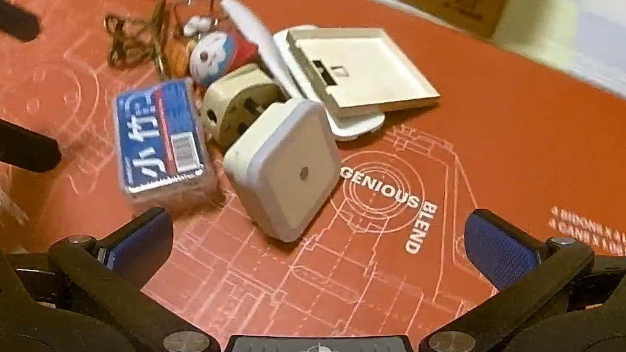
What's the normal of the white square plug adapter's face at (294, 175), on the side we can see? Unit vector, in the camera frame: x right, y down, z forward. x=0.79, y=0.25, z=-0.56
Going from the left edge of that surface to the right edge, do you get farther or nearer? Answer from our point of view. farther
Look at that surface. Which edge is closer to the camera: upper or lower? upper
